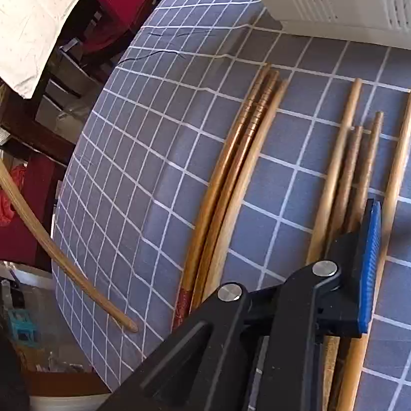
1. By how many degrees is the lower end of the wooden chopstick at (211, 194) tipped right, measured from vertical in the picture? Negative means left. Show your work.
Ends: lower (178, 330); upper (267, 63)
Result: -18
